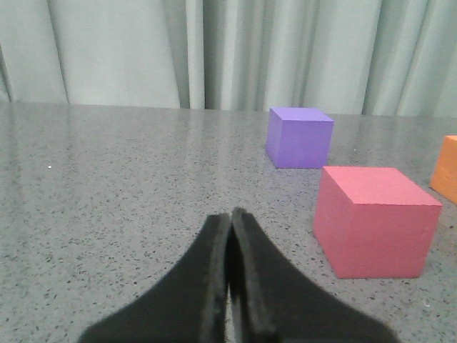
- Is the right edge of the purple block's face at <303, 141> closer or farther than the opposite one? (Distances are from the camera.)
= Farther
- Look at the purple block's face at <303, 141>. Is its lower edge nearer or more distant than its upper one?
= More distant
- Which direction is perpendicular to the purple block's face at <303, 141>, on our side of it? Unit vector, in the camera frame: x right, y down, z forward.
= (0.11, 0.42, -0.90)
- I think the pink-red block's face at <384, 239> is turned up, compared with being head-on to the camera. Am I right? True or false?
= False
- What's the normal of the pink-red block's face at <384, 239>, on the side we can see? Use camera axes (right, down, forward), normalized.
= (0.06, 0.40, -0.91)
